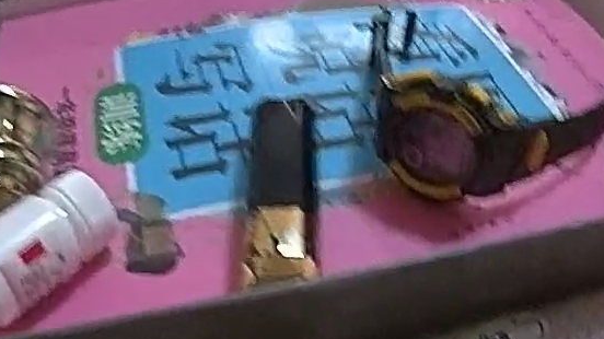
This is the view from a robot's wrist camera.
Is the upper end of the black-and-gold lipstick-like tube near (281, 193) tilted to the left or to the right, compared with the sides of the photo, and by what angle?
2° right

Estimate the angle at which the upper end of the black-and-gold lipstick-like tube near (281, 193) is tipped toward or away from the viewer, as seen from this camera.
45° away

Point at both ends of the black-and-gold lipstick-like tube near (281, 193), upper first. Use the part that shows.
(286, 99) and (278, 288)

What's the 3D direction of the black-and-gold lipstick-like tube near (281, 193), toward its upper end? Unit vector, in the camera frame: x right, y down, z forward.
(0.01, -0.69, 0.72)

